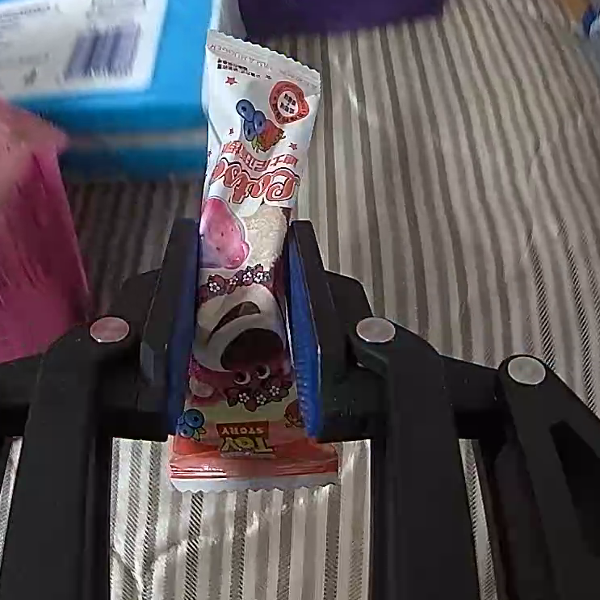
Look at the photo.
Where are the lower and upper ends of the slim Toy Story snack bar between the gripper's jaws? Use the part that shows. 228,493 and 263,33
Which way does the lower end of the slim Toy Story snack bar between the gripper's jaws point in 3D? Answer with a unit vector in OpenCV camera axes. (-0.06, 1.00, 0.02)
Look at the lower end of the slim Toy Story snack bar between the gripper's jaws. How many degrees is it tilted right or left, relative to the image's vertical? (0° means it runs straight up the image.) 4° left.
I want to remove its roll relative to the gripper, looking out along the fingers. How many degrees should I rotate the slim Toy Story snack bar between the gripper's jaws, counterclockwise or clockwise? Turn it 5° counterclockwise.
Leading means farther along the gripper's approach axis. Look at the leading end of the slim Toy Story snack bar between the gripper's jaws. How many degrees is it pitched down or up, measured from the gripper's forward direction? 55° up.
